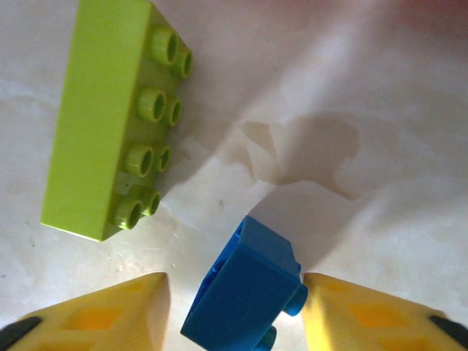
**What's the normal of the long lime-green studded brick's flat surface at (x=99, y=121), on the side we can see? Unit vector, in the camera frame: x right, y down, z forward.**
x=-0.14, y=0.10, z=-0.99

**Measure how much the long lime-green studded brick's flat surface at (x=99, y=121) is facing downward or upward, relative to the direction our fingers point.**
Upward by 19°.

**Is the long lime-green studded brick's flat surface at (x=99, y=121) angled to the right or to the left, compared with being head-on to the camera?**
To the left.

